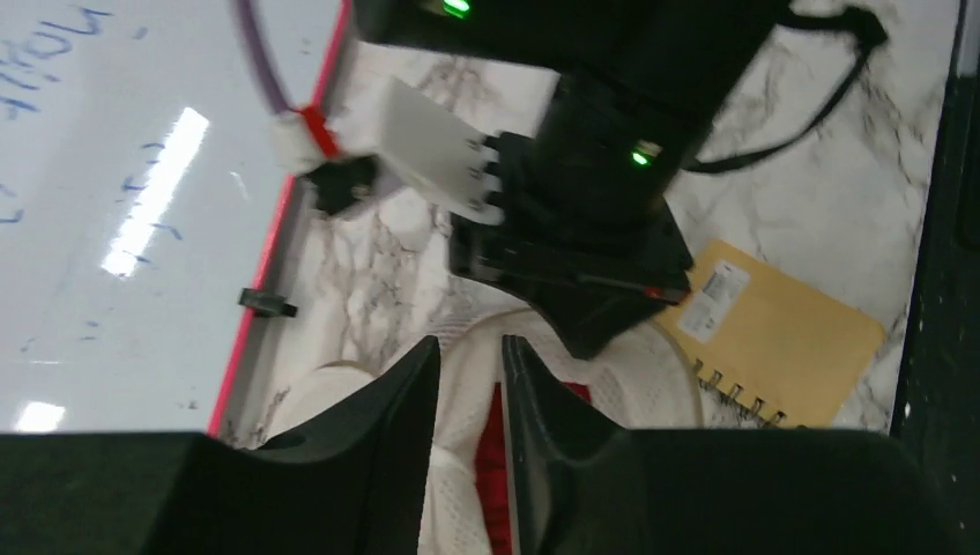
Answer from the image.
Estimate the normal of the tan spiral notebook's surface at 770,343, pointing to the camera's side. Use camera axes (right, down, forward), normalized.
[-0.25, -0.30, -0.92]
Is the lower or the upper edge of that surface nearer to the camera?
The lower edge.
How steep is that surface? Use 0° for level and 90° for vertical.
3°.
